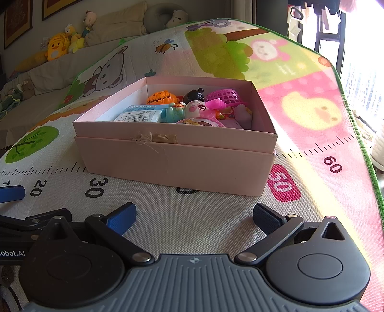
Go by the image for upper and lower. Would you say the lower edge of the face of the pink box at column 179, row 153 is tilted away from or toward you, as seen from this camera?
Away
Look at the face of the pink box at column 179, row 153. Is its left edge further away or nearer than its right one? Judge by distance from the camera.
Further away
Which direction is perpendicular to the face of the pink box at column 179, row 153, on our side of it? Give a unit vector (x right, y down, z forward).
(-0.19, 0.55, -0.81)
